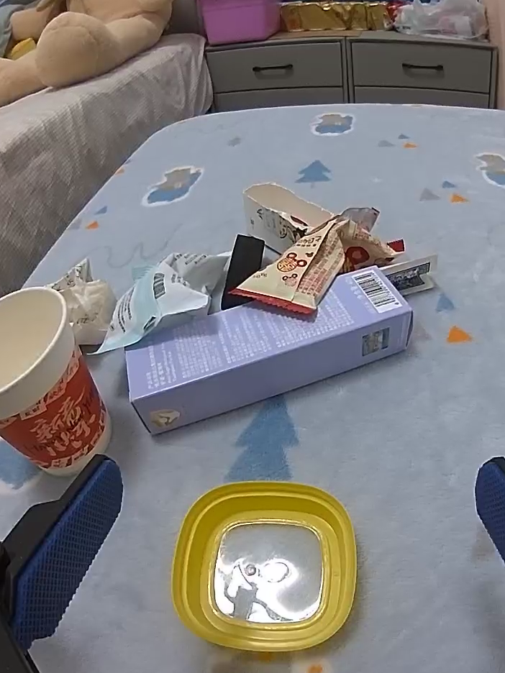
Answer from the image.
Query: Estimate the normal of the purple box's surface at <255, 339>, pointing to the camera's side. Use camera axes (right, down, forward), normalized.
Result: (-0.15, -0.68, -0.72)
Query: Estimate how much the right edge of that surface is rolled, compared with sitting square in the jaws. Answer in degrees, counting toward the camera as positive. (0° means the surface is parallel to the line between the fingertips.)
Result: 4
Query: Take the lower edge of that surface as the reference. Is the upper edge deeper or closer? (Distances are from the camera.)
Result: Deeper
